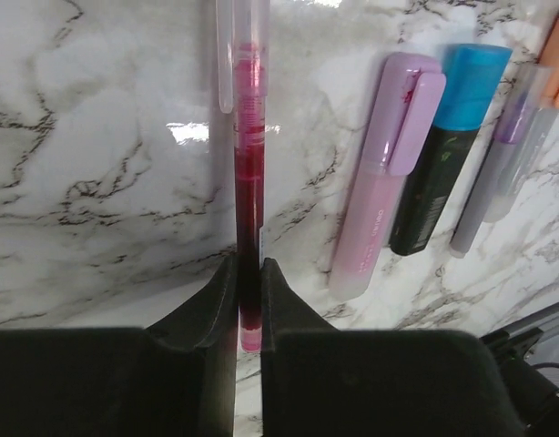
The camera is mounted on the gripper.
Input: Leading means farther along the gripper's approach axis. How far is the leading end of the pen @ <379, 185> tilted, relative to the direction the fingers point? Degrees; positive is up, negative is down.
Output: 72
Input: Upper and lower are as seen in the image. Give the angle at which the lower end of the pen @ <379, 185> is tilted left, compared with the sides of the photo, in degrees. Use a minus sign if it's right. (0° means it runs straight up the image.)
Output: 19
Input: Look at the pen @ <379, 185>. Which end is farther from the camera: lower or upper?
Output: the lower end
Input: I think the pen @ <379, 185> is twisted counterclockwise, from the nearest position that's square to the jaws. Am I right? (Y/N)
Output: N
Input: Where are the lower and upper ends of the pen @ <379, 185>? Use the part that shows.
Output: <339, 299> and <423, 55>
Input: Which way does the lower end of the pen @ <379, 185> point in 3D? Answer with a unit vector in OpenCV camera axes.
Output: (-0.16, 0.84, 0.51)
